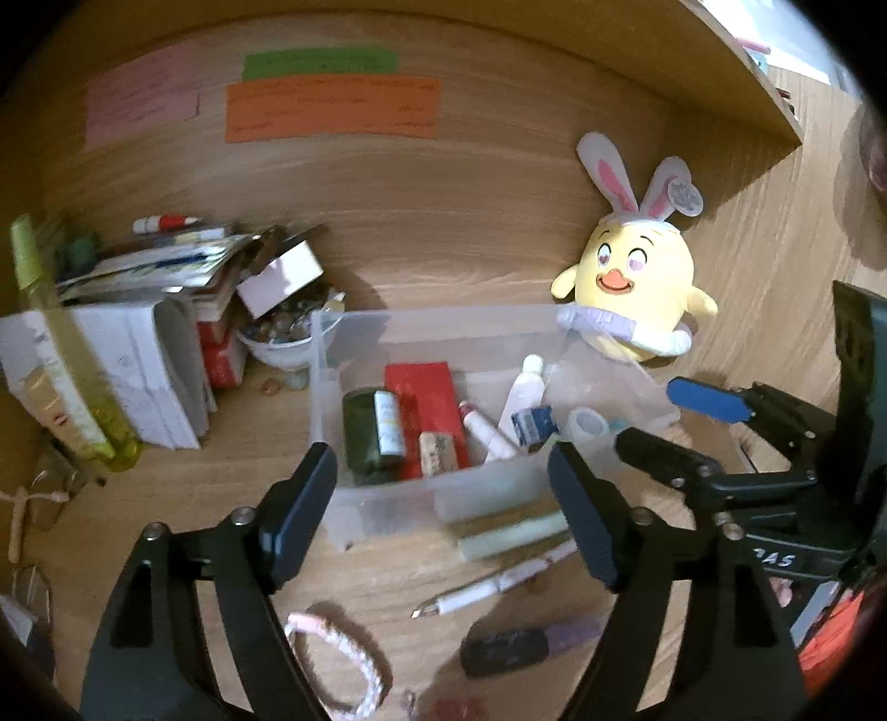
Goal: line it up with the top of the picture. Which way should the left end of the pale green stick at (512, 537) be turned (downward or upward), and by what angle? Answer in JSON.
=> {"turn": "up", "degrees": 18}
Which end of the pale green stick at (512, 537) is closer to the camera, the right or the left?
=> The left end
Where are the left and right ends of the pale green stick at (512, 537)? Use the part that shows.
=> (458, 552) and (565, 518)
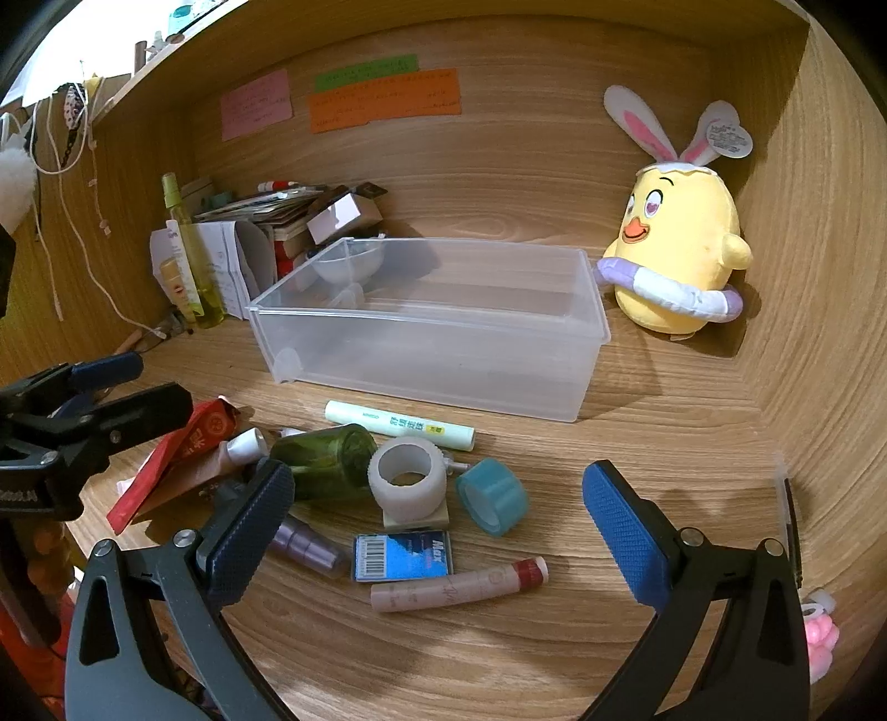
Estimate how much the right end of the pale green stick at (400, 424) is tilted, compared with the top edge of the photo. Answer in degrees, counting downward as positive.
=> 12
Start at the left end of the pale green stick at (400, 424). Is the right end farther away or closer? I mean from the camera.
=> Closer
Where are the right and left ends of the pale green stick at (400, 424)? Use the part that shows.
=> (475, 439) and (325, 407)
